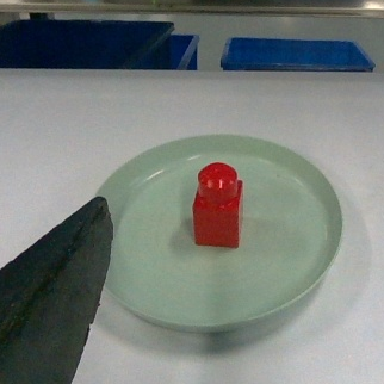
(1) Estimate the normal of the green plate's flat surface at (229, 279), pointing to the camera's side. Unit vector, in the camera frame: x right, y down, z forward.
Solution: (-0.05, -0.74, -0.67)
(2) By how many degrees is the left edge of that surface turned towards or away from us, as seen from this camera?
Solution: away by 1 degree
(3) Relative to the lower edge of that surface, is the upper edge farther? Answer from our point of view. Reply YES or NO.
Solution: YES
